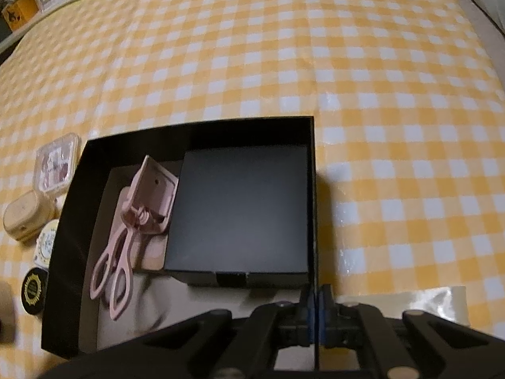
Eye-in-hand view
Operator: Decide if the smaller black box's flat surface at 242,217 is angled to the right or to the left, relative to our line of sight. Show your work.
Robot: Normal (right, down, forward): x=-0.21, y=-0.46, z=-0.86
Result: To the left.
